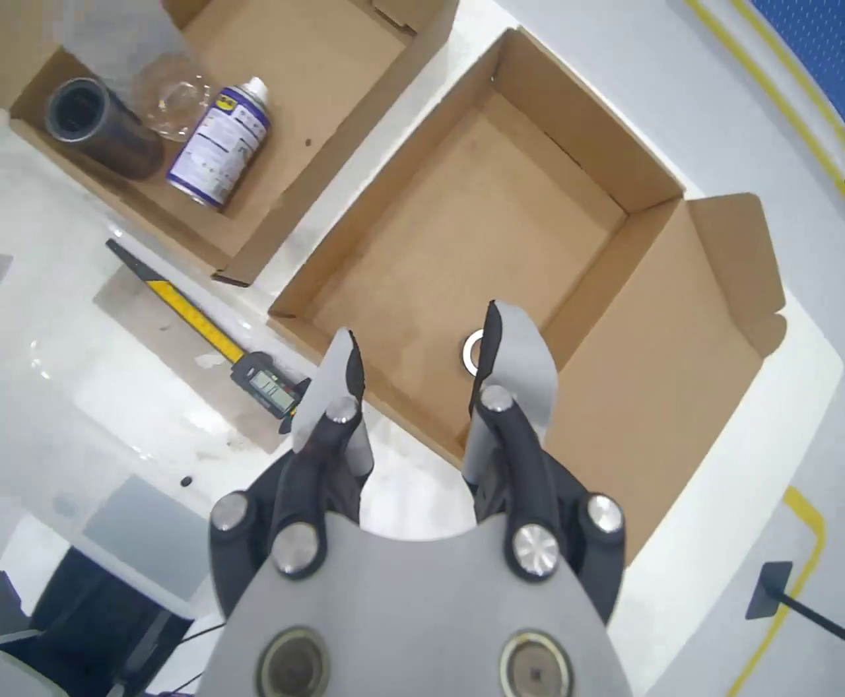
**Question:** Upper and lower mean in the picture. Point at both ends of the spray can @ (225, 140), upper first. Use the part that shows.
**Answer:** (258, 78) and (195, 200)

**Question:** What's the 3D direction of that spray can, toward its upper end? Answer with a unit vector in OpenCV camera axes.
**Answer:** (0.45, -0.89, -0.06)

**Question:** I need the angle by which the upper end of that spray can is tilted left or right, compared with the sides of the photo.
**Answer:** Right by 27°.

